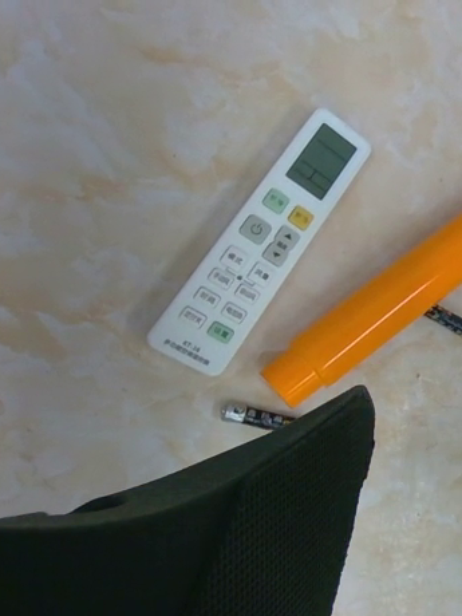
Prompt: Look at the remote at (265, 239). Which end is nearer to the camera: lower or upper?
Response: lower

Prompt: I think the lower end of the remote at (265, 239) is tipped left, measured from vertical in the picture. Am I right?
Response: yep

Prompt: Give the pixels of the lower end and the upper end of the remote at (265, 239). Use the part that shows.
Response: (182, 363) and (343, 122)

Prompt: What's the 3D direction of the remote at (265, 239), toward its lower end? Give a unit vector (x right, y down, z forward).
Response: (-0.50, 0.86, -0.13)

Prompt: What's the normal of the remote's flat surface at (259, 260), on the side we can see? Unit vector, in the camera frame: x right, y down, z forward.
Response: (0.11, -0.08, -0.99)

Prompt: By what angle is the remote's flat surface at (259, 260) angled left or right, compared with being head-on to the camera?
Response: 9° right

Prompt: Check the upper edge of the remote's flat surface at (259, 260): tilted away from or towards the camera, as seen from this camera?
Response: away

